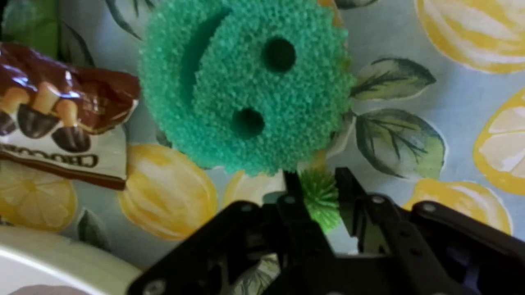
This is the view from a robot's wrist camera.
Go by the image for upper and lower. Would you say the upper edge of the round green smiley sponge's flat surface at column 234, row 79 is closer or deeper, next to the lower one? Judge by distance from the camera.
Closer
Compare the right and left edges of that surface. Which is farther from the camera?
Left
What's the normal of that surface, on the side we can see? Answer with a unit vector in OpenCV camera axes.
[-0.18, 0.38, -0.91]
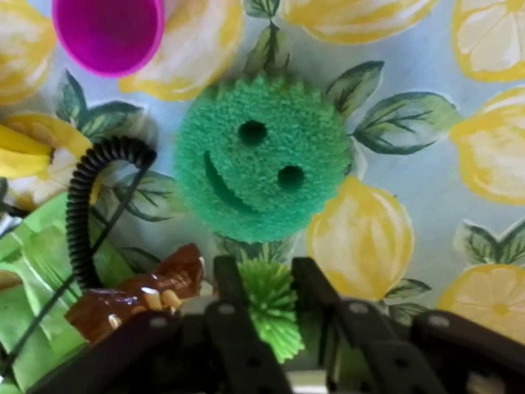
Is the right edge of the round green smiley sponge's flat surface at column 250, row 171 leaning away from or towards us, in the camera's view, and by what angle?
2 degrees towards
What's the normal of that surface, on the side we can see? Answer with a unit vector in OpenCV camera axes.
[-0.02, 0.41, -0.91]
